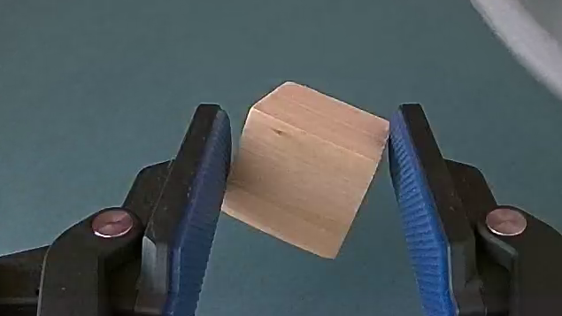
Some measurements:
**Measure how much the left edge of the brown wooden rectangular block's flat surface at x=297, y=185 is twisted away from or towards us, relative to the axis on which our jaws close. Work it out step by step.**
Normal (right, down, forward): x=-0.28, y=0.48, z=-0.83
Line between the fingertips: x=1.00, y=0.01, z=-0.05
Result: away by 13°

